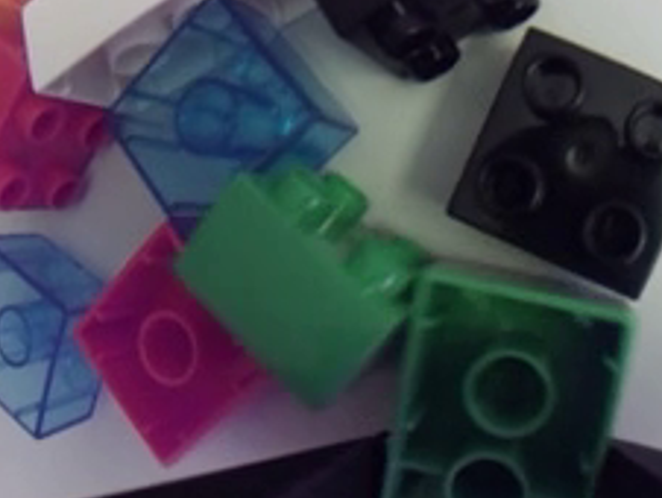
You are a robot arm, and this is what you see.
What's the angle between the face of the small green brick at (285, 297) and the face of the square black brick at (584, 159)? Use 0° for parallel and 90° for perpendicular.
3°
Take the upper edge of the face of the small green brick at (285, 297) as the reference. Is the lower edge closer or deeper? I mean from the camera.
Deeper
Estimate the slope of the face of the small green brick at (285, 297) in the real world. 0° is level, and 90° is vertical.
4°
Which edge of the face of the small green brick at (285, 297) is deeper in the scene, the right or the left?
Left
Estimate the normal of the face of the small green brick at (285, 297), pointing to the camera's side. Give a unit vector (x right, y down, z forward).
(-0.30, 0.07, -0.95)
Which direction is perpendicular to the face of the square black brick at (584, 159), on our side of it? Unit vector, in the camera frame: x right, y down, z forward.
(-0.34, 0.10, -0.93)
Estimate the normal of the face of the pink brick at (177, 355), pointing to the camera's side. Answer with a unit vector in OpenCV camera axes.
(-0.33, 0.02, -0.95)
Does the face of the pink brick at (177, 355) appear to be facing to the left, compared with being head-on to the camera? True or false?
True
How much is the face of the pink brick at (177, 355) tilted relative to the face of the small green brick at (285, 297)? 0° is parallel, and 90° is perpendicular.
3°
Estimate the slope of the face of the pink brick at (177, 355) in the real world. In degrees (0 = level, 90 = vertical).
3°
